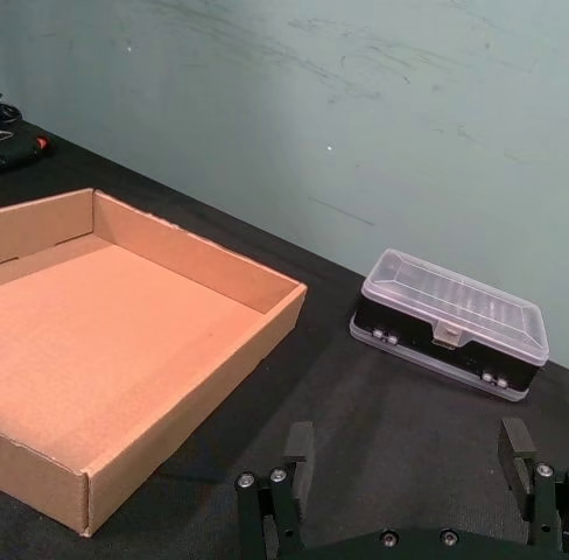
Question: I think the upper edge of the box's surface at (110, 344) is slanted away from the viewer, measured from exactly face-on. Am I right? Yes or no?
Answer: Yes.

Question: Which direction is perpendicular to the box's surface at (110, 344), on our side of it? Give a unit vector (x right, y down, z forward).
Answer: (0.22, -0.84, -0.50)

